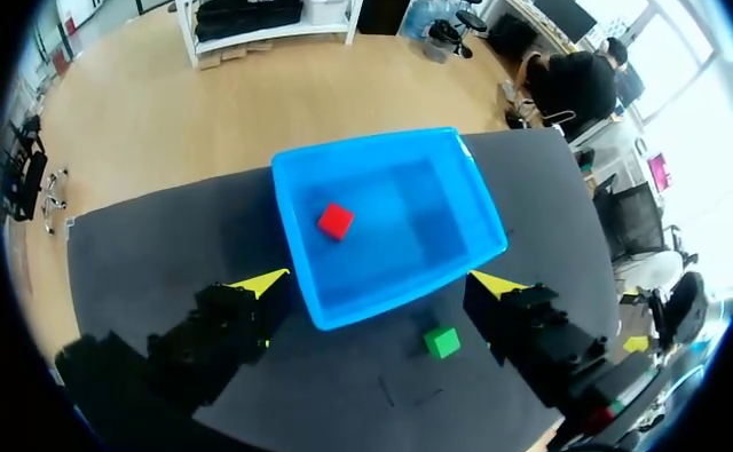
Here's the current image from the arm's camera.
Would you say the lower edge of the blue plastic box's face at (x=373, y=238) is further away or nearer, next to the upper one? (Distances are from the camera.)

Nearer.

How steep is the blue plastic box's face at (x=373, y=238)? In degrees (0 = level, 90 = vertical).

2°.

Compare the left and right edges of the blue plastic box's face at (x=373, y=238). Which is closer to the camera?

Left.

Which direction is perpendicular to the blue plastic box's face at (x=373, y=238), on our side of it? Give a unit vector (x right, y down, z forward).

x=0.24, y=-0.22, z=-0.95

